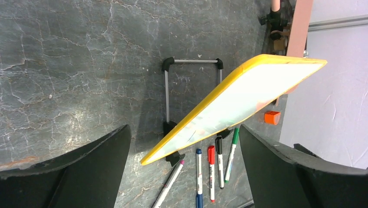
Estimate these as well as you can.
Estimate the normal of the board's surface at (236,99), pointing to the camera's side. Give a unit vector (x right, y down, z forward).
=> (0.48, 0.82, -0.31)
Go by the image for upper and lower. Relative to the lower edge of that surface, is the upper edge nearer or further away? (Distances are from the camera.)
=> nearer
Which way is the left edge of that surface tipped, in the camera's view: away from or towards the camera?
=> towards
